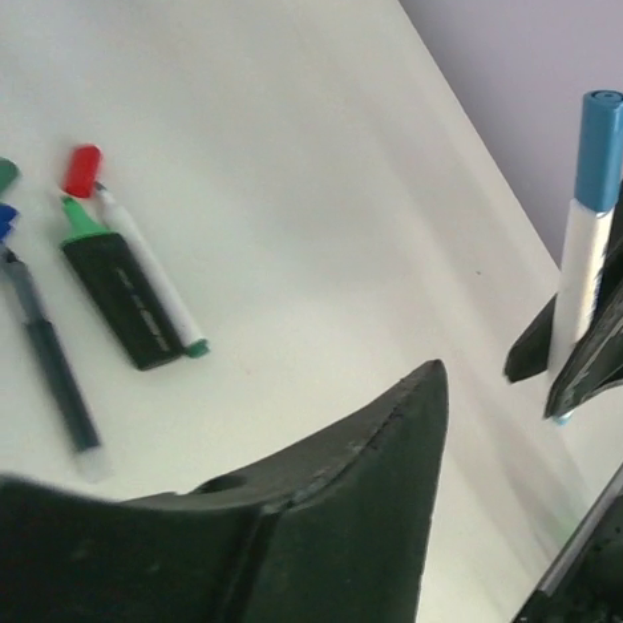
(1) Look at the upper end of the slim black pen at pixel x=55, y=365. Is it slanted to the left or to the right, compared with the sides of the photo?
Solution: to the left
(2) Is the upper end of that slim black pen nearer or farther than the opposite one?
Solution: farther
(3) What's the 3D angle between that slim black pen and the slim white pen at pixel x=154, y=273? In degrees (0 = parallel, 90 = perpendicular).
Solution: 8 deg
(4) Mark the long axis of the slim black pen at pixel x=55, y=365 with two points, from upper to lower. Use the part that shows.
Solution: x=6, y=244 and x=99, y=479
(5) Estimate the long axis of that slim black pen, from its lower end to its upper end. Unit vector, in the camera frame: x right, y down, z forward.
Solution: [-0.37, -0.88, 0.29]
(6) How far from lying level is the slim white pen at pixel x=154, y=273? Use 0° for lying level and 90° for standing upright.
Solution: 1 deg
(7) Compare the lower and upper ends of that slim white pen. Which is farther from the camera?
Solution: the upper end
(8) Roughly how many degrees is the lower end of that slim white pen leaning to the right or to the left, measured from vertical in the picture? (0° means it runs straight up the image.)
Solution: to the right by 32 deg
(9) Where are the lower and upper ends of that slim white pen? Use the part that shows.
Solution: x=204, y=355 and x=97, y=183
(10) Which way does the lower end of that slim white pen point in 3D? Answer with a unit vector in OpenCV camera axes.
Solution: [0.49, 0.84, -0.22]
